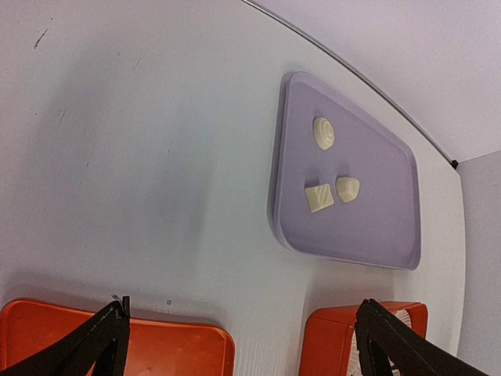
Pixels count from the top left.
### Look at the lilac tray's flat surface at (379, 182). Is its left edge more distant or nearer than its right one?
nearer

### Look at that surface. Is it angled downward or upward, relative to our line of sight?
up

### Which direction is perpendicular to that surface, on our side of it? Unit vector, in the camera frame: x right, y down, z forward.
[0.51, -0.21, -0.84]

